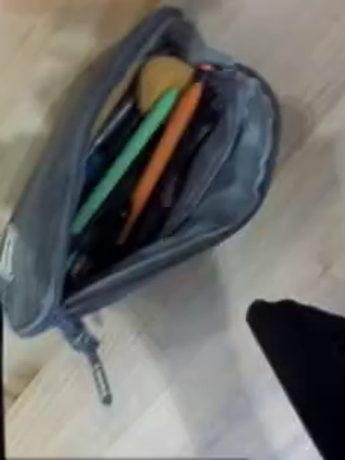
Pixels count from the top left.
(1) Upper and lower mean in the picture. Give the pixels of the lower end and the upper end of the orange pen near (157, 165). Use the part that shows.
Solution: (118, 243) and (199, 80)
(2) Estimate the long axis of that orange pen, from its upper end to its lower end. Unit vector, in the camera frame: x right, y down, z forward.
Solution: (-0.44, 0.88, 0.20)
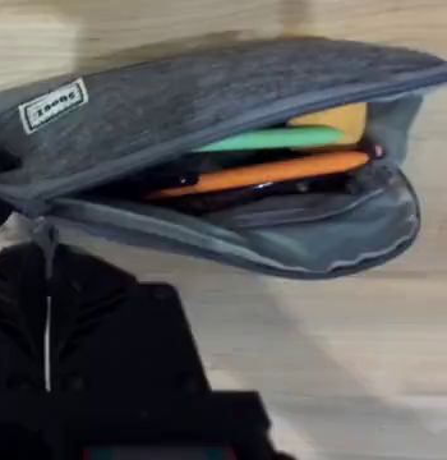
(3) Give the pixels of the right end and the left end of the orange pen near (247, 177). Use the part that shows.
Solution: (369, 155) and (145, 195)
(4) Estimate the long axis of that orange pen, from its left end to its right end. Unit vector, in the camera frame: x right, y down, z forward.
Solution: (0.96, -0.18, 0.23)
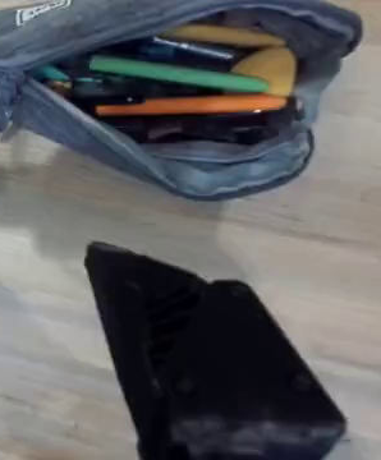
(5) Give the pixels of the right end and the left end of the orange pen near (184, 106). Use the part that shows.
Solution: (286, 101) and (96, 111)
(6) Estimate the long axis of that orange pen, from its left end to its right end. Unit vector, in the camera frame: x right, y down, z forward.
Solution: (1.00, 0.03, 0.08)
